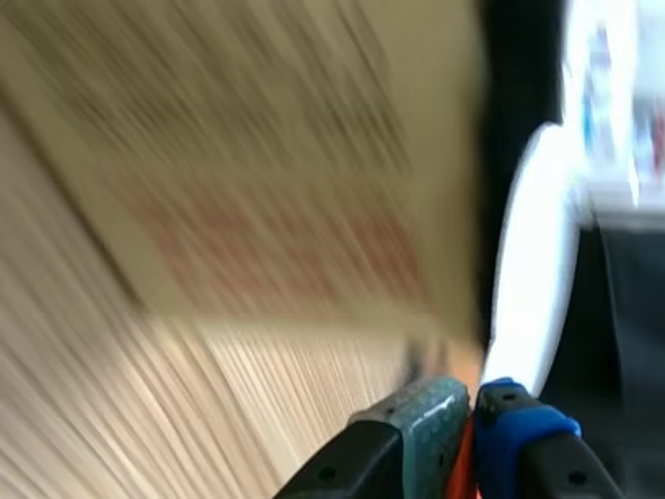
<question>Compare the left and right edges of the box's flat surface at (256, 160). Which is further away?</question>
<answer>Left.</answer>
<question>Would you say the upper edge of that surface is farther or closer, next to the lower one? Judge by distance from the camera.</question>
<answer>Closer.</answer>
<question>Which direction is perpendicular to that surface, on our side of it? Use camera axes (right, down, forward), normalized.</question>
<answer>x=-0.35, y=0.61, z=-0.71</answer>
